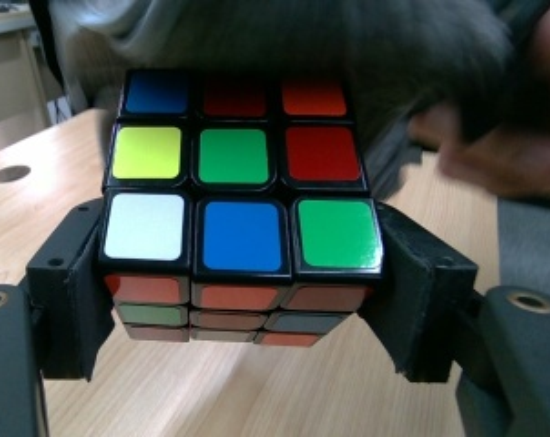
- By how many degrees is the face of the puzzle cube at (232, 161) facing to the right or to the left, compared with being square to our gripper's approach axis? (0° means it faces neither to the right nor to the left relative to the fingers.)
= 1 deg left.
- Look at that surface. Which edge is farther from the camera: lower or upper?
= Upper.
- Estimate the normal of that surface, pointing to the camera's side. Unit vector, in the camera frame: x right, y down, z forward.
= x=0.18, y=-0.40, z=-0.90
